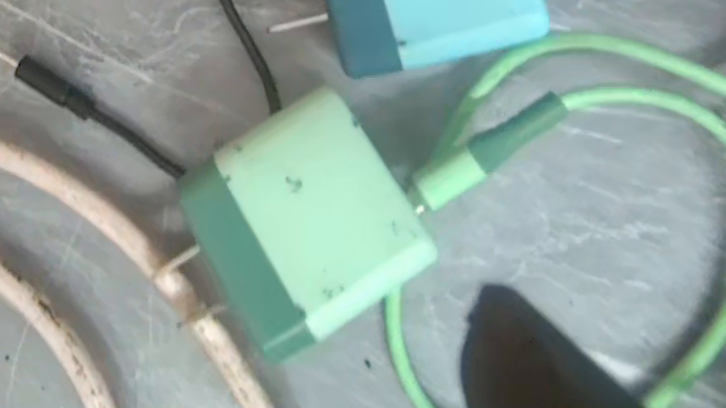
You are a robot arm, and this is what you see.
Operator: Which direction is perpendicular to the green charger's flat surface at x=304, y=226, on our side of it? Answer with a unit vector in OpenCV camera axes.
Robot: x=0.00, y=0.08, z=-1.00
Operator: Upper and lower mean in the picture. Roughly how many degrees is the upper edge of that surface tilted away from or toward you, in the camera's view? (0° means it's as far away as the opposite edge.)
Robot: toward me by 6 degrees
